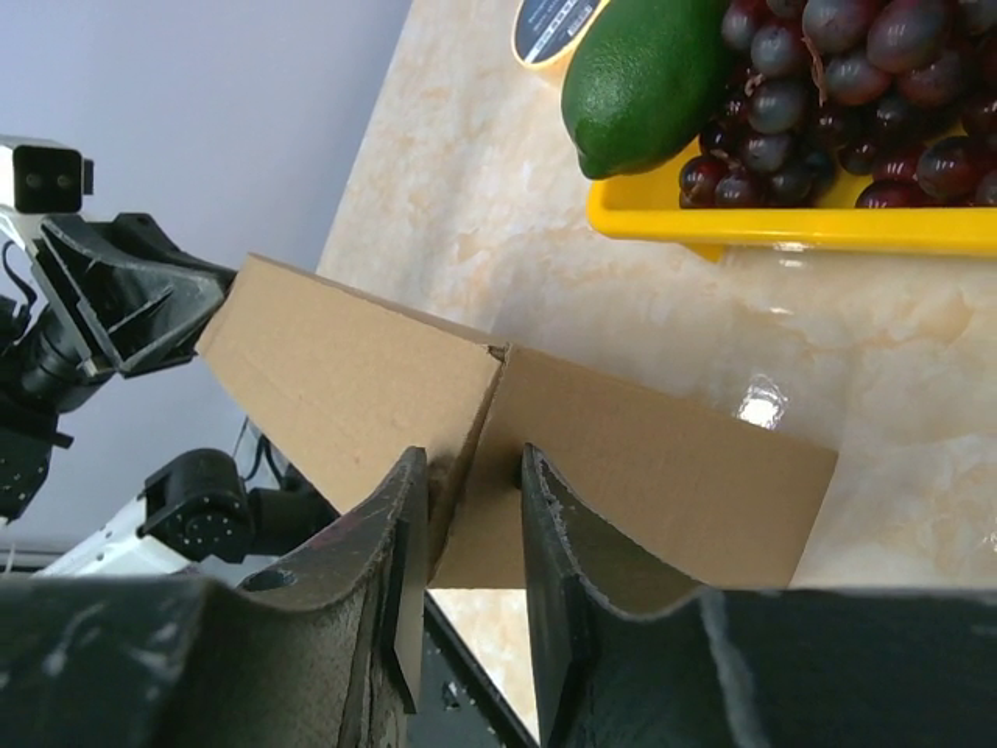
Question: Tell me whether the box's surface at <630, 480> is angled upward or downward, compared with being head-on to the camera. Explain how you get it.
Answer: Normal (right, down, forward): (0.57, 0.23, -0.79)
Result: Down

